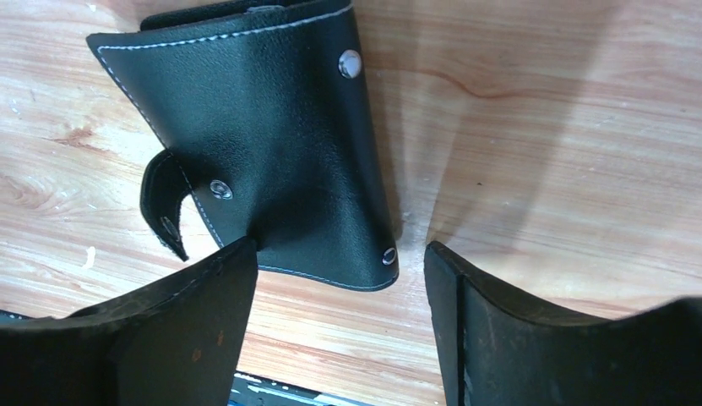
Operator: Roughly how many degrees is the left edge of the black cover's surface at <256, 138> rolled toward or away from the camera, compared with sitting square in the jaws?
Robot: Away by 14 degrees.
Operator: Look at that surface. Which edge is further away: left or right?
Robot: Left.
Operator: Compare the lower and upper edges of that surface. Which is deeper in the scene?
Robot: Lower.
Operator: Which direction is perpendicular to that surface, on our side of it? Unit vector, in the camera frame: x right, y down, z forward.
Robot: x=-0.25, y=0.67, z=-0.70
